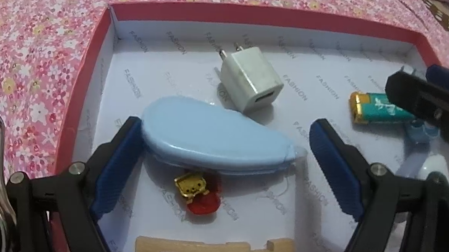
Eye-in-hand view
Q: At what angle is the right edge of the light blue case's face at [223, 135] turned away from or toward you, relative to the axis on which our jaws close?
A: 14 degrees away
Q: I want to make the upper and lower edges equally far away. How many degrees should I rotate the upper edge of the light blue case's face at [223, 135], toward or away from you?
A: turn it 29 degrees toward me
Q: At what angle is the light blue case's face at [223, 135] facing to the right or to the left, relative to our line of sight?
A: 17 degrees right
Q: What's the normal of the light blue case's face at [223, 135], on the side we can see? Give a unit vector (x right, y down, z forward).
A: (0.26, -0.51, -0.82)
